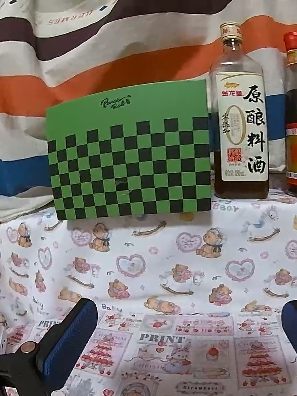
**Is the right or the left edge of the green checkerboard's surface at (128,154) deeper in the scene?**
left

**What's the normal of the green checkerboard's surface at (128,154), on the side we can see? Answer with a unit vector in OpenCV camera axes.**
x=-0.18, y=0.21, z=-0.96

